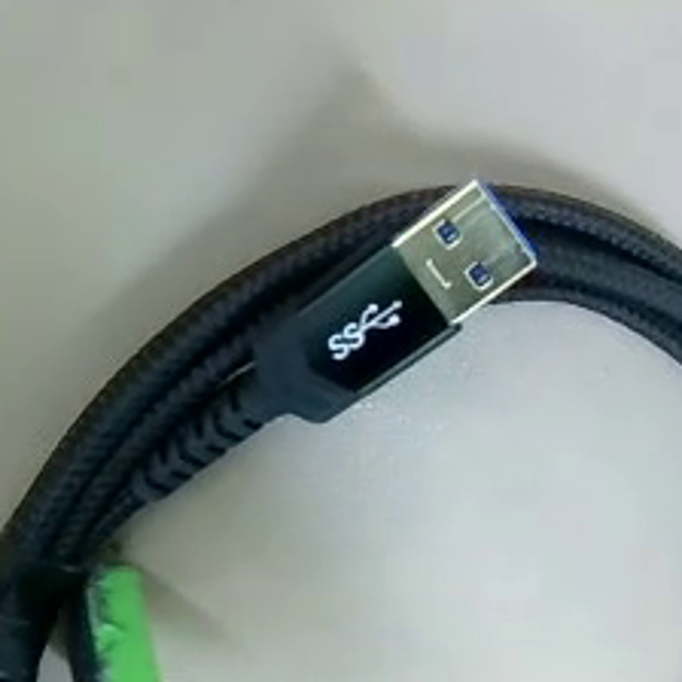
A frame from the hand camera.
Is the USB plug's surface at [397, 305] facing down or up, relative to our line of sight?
Down.
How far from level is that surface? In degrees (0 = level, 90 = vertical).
15°.
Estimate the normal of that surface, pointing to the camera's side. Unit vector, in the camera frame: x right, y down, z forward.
x=0.02, y=0.33, z=-0.95
